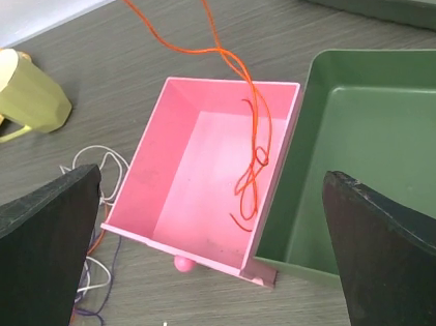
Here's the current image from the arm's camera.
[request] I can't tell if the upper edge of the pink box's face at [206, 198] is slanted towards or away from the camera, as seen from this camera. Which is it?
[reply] Away.
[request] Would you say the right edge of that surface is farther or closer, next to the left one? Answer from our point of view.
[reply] Closer.
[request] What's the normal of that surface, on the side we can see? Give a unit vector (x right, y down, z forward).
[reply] (-0.44, -0.38, -0.81)
